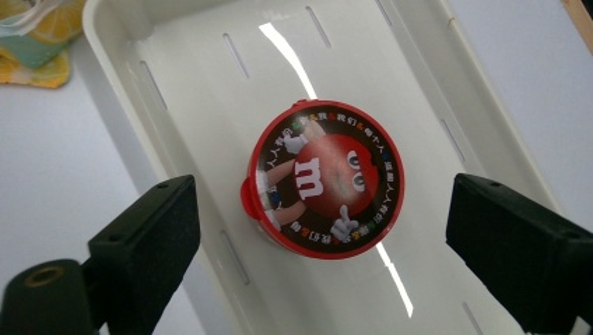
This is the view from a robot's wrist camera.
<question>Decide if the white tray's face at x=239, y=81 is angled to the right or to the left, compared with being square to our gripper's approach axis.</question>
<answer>Right.</answer>
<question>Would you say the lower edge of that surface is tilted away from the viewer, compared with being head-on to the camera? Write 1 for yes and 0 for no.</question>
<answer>0</answer>
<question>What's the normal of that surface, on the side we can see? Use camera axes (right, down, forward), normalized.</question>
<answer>x=0.21, y=-0.16, z=-0.96</answer>
